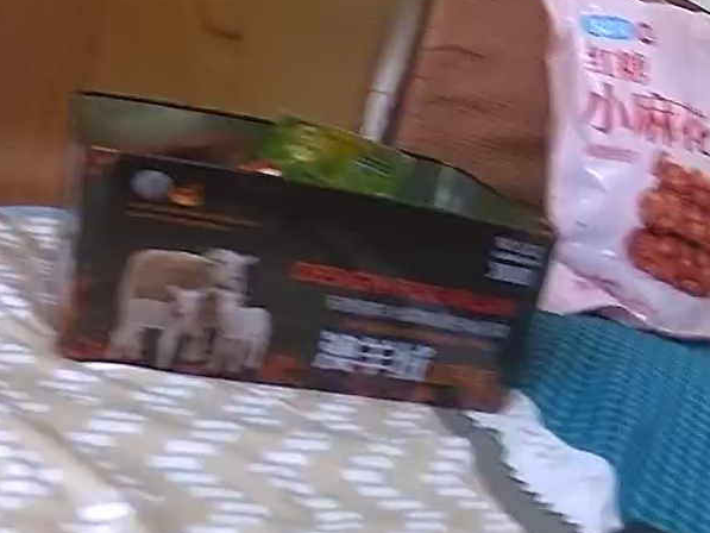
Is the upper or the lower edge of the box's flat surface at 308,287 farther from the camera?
the lower edge
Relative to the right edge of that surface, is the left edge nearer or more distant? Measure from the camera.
nearer
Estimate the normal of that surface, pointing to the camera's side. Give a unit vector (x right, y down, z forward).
x=0.32, y=0.34, z=-0.88
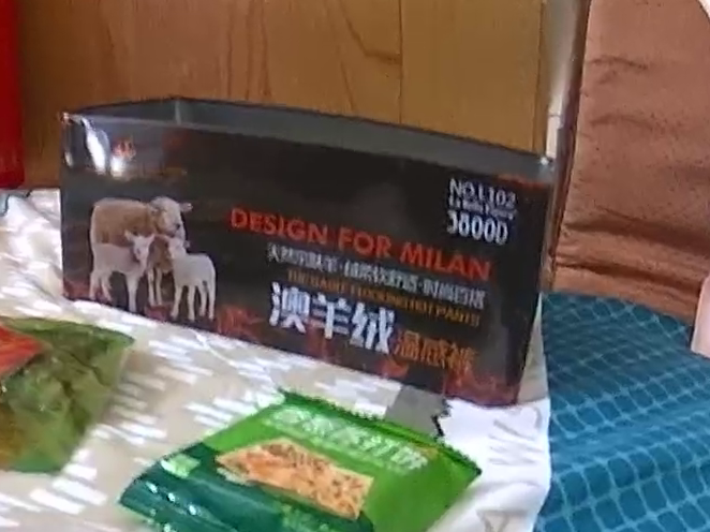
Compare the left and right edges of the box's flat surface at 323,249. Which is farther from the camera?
the left edge
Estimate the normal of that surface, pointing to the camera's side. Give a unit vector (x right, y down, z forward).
x=-0.25, y=0.19, z=-0.95
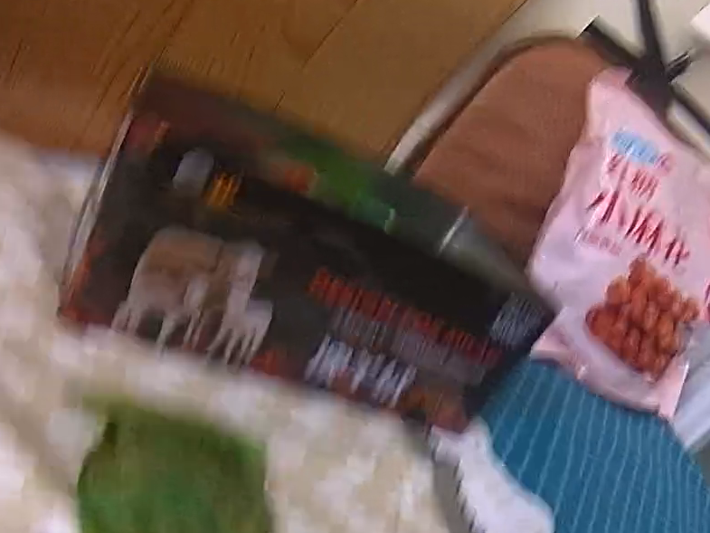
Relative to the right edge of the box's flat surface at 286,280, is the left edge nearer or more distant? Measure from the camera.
nearer
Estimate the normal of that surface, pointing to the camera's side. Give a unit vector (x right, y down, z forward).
x=0.26, y=0.46, z=-0.85
